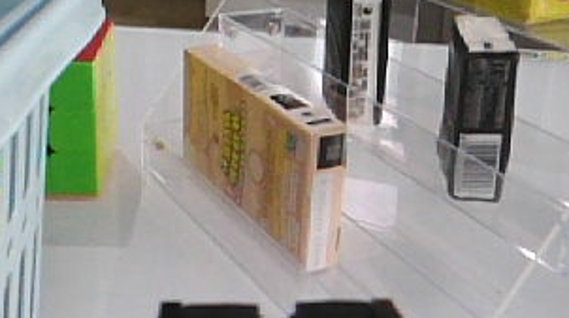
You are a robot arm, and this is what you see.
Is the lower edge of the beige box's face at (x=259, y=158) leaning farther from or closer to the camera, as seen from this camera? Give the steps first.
Normal (right, down, forward): (-0.86, 0.16, -0.49)
Result: Farther.

